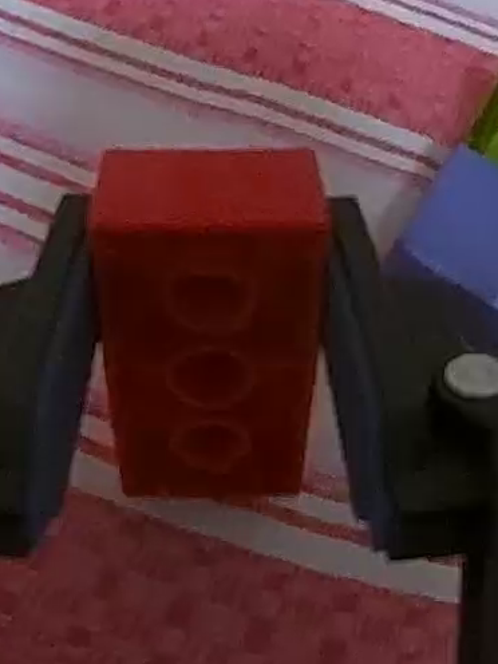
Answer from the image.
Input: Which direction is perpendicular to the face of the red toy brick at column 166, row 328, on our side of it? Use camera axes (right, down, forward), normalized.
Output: [0.06, 0.65, -0.76]
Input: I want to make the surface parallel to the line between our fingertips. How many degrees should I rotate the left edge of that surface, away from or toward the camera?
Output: 0 degrees
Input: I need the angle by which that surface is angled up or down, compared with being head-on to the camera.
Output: 40 degrees down
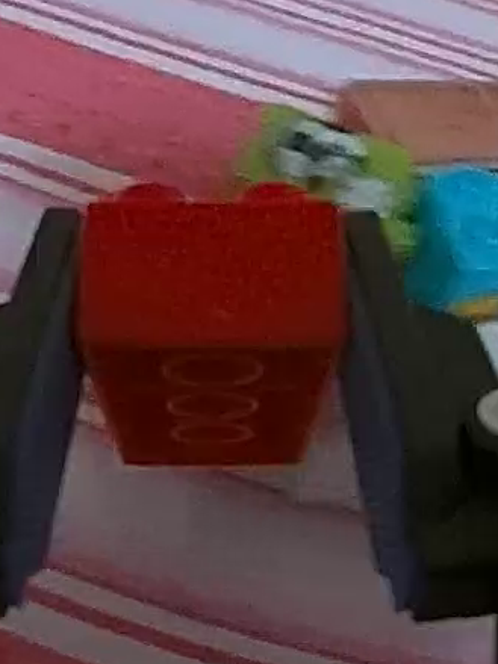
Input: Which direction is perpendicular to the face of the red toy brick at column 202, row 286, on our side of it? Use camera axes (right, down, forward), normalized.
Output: [0.02, -0.15, -0.99]
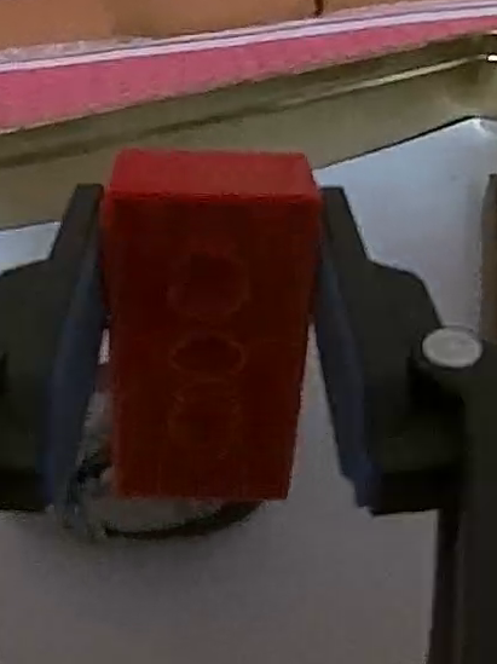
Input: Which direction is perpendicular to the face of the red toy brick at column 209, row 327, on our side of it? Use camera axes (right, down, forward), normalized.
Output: [0.02, 0.59, -0.80]
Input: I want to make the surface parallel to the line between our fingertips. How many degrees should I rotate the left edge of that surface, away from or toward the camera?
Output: Turn it 3 degrees toward the camera
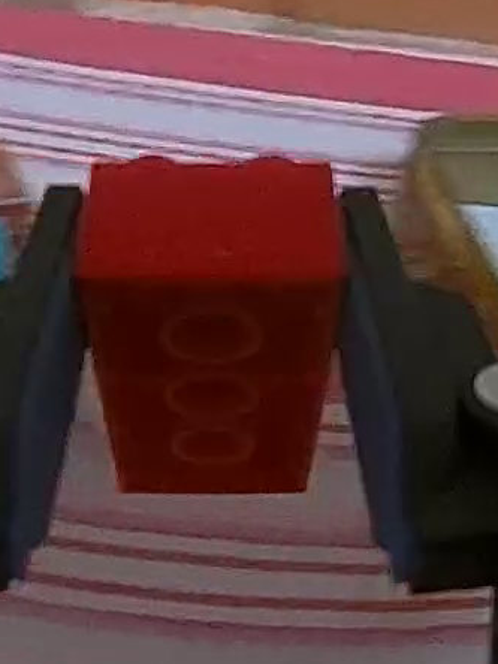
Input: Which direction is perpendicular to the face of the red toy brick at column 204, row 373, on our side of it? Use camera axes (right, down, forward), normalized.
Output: [0.01, 0.79, -0.61]
